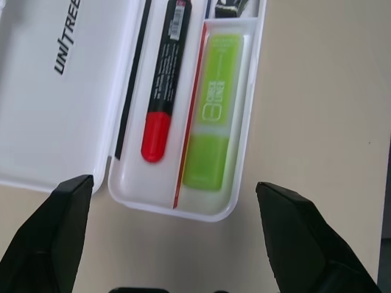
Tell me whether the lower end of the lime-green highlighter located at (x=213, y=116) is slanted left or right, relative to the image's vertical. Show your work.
Ends: lower (x=201, y=189); upper (x=227, y=33)
Result: left
